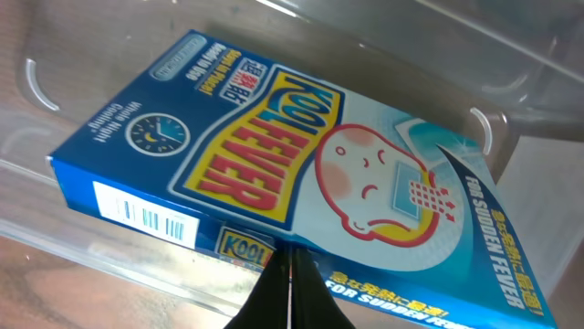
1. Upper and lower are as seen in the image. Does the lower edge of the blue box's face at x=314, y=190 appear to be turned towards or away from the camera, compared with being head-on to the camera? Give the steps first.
Normal (right, down, forward): x=0.30, y=-0.62, z=-0.73
Result: Towards
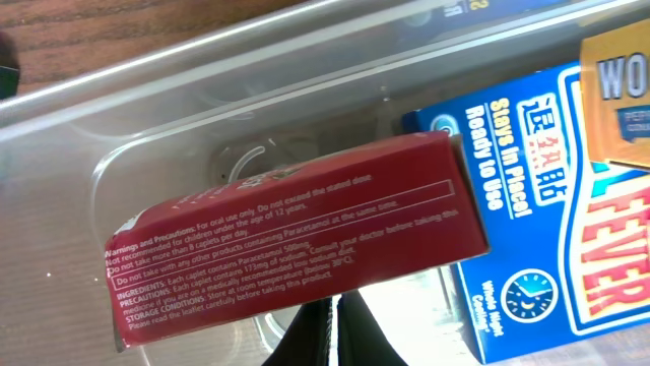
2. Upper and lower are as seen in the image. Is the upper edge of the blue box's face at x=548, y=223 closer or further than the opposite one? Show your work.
Normal (right, down, forward): x=-0.01, y=0.16, z=-0.99
Result: Closer
